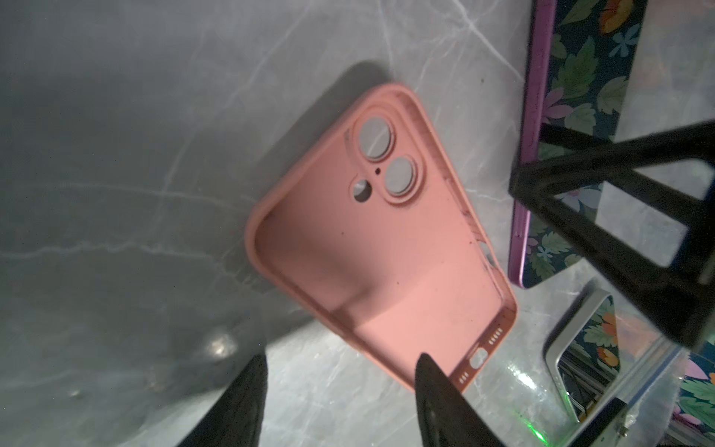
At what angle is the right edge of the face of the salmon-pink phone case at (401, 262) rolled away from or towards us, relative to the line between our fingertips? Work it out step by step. Normal (right, down, forward): (0.43, 0.27, -0.86)
Line between the fingertips: (1.00, 0.00, 0.07)
Result: 22 degrees away
